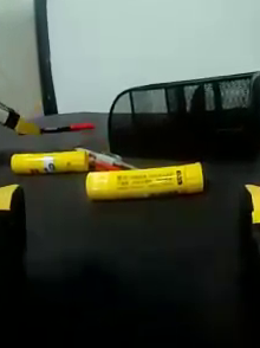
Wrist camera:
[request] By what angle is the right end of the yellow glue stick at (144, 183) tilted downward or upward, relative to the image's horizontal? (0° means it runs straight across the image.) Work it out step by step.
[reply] Ends: right (202, 176); left (86, 186)
Result: Upward by 4°
